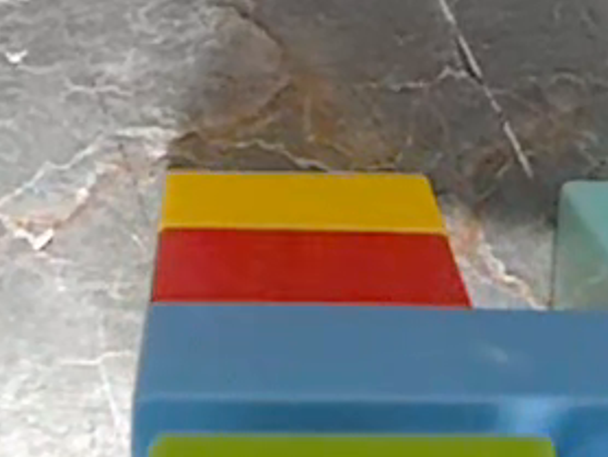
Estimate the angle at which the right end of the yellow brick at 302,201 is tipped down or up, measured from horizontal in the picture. 1° down
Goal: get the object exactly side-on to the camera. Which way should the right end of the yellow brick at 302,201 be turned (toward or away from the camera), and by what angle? turn it 5° toward the camera
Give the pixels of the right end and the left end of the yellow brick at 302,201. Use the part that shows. 440,204 and 163,199
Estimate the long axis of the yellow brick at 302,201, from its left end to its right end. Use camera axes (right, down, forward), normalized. x=1.00, y=0.02, z=0.09
